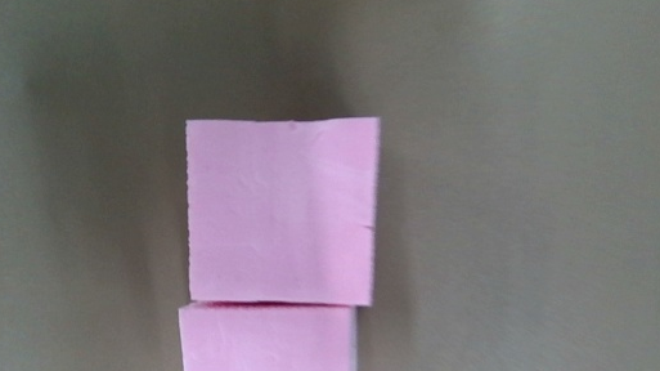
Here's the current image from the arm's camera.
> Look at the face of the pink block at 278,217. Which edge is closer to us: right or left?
The right edge
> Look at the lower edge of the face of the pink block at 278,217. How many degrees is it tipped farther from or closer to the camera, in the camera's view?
2 degrees closer to the camera
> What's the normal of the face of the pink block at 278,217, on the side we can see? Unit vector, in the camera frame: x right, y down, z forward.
(-0.07, -0.09, -0.99)
